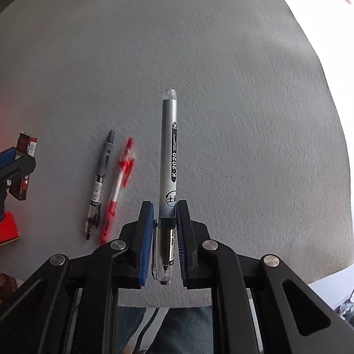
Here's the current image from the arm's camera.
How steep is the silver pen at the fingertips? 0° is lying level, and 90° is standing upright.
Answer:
0 deg
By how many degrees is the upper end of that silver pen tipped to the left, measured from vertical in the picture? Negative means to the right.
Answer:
-2
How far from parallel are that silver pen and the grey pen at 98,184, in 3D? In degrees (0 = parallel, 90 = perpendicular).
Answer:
14 deg
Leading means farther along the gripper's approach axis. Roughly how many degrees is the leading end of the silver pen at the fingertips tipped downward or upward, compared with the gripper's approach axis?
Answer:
Upward by 71 deg
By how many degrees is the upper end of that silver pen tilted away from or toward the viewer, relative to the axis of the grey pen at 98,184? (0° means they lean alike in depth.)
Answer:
Away from the viewer by 5 deg
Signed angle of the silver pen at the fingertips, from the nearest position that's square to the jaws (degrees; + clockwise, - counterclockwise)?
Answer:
2
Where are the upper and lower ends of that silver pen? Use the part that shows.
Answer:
170,89 and 164,284
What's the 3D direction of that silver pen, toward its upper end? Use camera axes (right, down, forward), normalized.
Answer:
(0.03, -1.00, -0.04)
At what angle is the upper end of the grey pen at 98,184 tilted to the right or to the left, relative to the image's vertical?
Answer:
To the right by 11 deg
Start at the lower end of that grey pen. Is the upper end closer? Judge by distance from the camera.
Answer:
Yes
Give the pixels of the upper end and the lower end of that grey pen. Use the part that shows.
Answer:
111,128 and 89,240
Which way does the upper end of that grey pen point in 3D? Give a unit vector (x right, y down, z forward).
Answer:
(0.25, -0.96, -0.11)
